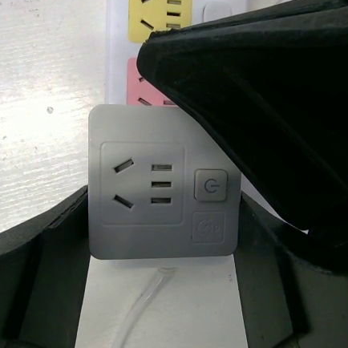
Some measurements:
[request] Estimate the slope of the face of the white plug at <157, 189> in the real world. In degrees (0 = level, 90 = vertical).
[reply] 3 deg
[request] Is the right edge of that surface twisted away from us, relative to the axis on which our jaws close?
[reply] Yes
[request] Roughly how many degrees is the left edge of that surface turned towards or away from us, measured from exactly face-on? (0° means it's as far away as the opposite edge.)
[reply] Towards by 5 deg
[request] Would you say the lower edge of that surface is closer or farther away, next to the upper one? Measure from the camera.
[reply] Farther away
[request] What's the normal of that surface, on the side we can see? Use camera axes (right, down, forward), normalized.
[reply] x=0.14, y=0.11, z=-0.98
